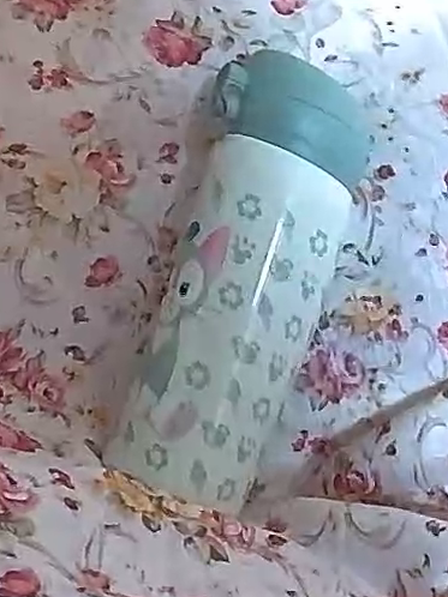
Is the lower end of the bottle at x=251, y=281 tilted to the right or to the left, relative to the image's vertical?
Left
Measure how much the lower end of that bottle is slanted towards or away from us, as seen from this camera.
6 degrees towards
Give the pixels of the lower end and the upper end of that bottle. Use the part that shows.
x=172, y=496 and x=307, y=62
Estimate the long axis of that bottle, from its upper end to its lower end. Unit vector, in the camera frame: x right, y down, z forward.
x=-0.37, y=0.93, z=-0.06
